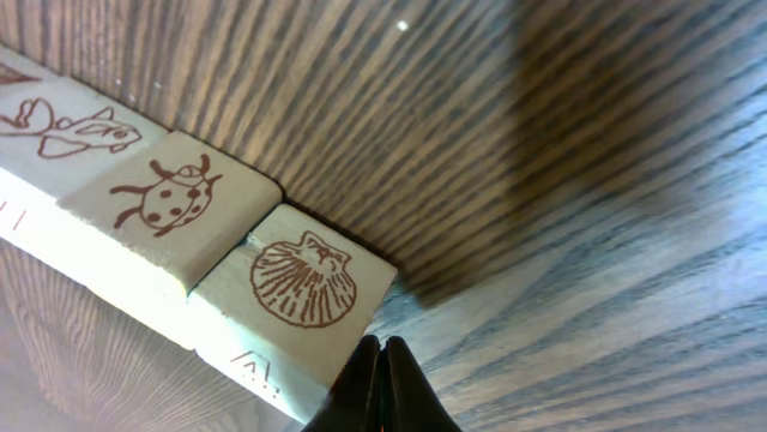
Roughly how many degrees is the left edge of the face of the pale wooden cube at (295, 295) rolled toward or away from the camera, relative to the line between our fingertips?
Toward by 15°.
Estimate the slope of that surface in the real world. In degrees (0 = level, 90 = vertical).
83°.
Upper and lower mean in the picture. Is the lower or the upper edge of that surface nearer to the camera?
Lower.
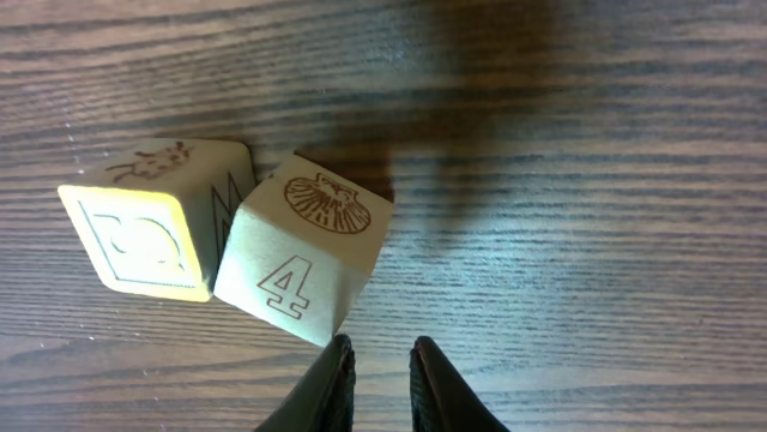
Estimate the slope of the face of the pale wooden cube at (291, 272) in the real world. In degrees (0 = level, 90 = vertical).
7°.
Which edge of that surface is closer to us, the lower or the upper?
Upper.
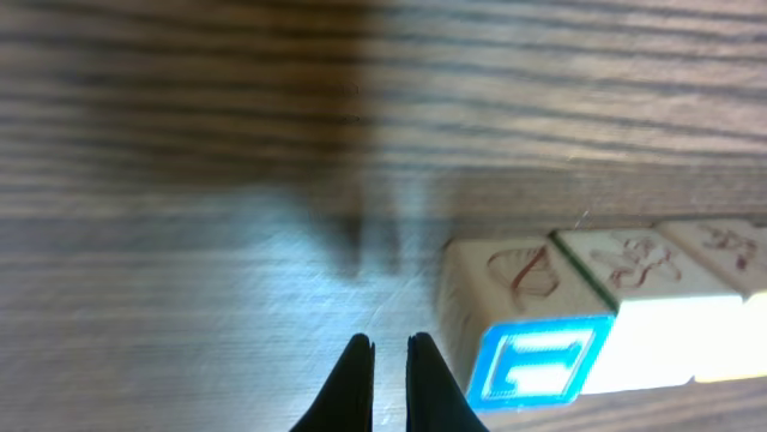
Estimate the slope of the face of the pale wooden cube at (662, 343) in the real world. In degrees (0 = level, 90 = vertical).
3°.
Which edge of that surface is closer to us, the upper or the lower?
Upper.
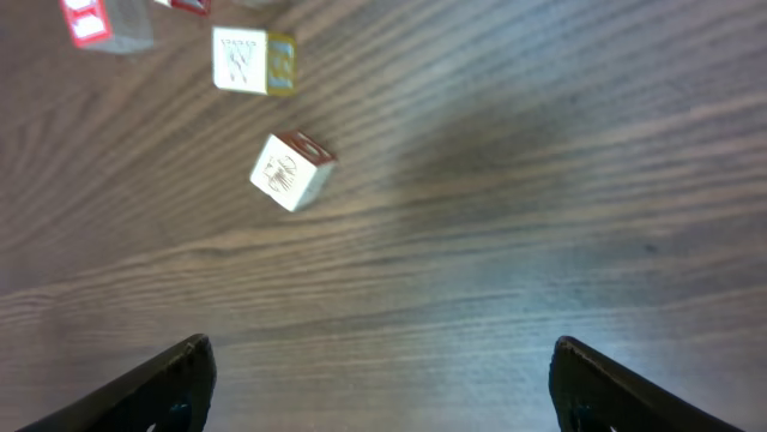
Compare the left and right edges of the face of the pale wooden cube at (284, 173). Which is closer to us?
Right.
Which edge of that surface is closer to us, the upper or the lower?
Upper.
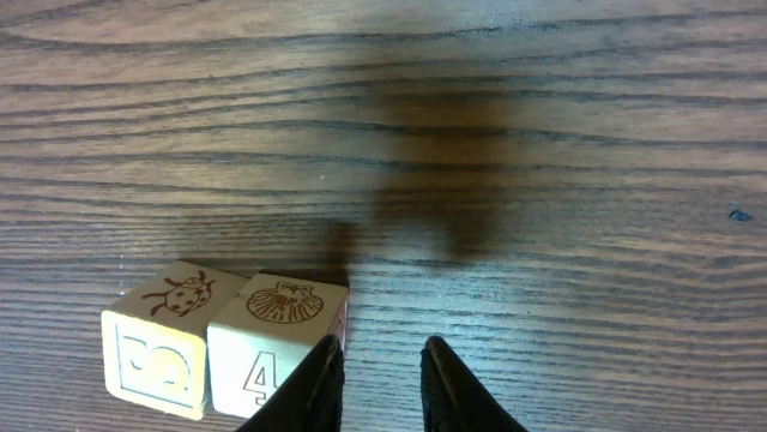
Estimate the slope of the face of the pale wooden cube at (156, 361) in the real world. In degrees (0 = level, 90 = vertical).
3°.
